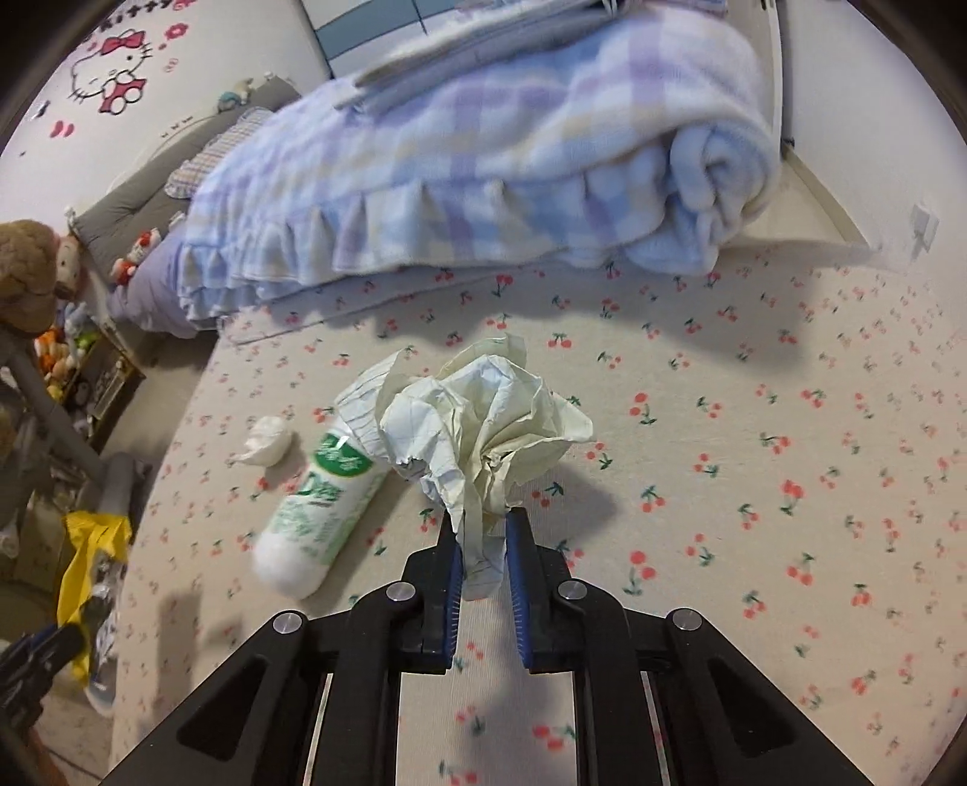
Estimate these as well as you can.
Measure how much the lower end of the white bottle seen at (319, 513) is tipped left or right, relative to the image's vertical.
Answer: Left by 31°
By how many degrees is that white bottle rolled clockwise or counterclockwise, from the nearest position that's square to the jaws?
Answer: Clockwise by 35°
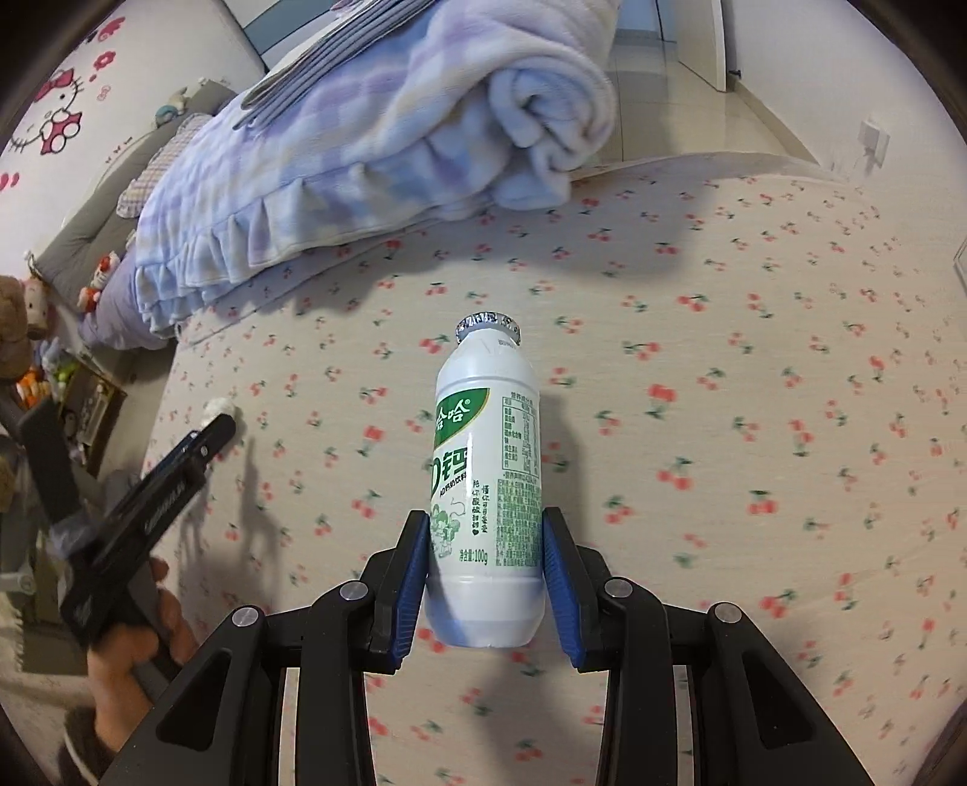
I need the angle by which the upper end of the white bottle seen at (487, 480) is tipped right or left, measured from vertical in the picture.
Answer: Right by 1°
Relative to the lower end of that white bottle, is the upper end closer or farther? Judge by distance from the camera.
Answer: Farther
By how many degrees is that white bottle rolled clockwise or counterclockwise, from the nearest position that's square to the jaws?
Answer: Clockwise by 1°
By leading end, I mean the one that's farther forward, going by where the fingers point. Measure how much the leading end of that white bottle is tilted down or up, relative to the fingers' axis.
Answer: Up by 52°
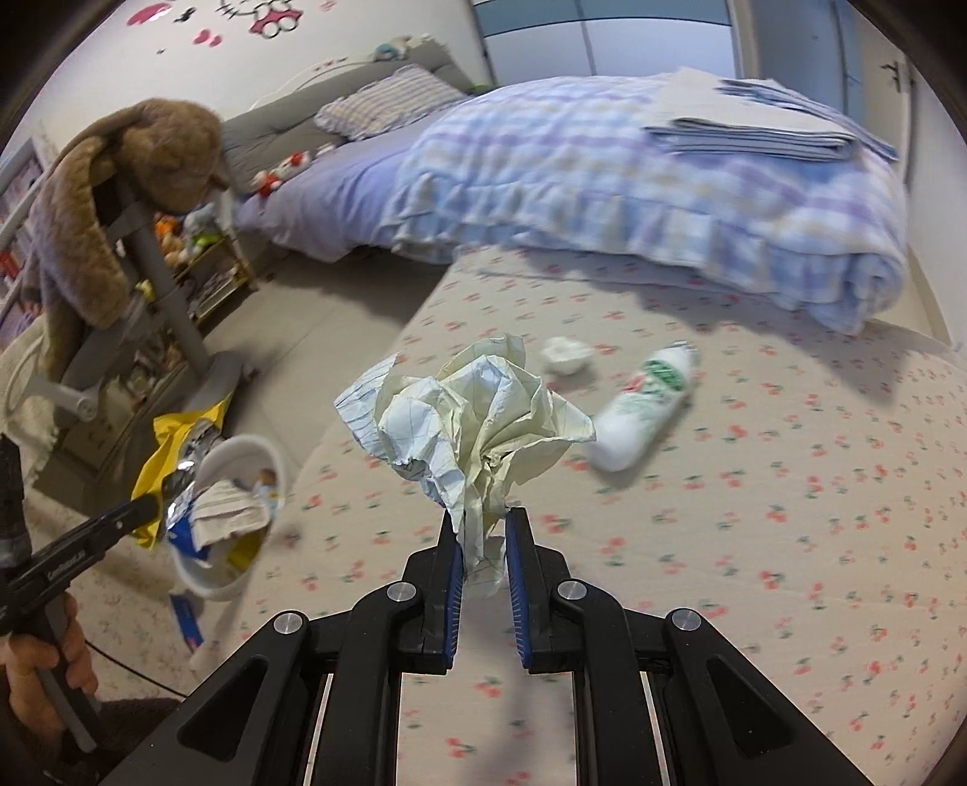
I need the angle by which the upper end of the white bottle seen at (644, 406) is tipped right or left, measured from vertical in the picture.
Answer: Right by 37°
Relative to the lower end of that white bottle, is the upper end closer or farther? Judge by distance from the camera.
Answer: Farther
